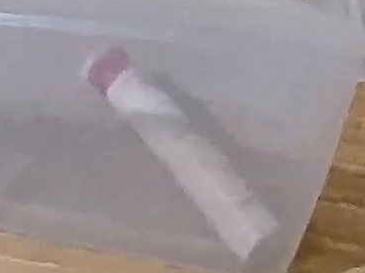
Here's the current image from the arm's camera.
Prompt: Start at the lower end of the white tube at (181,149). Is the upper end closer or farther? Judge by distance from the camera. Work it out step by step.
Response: Ends: upper (96,58); lower (258,247)
Axis, lower to upper (right, down, forward): x=-0.55, y=-0.63, z=-0.55
Result: closer

